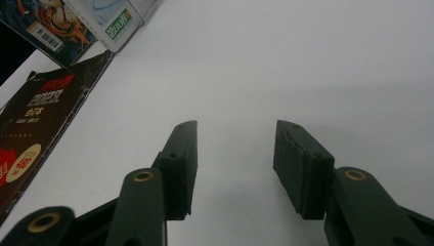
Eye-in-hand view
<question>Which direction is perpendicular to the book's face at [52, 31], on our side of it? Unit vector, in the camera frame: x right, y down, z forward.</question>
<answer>(0.73, 0.14, -0.67)</answer>
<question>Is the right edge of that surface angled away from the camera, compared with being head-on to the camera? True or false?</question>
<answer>True</answer>
